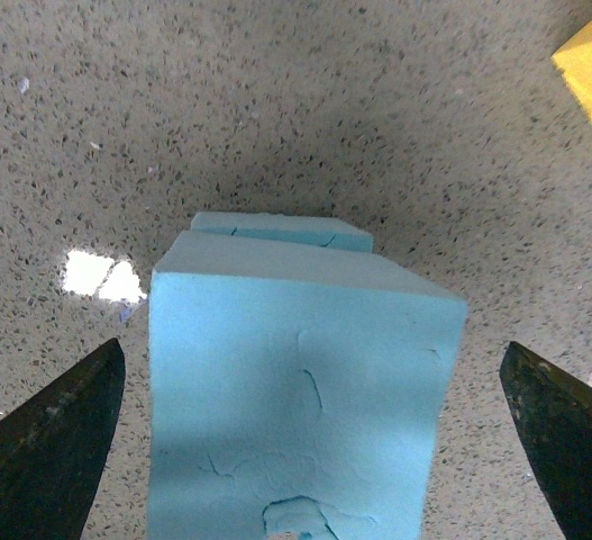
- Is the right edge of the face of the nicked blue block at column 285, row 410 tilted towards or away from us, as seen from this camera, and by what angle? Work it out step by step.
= Normal (right, down, forward): x=0.16, y=0.17, z=-0.97
Result: 9° away from us
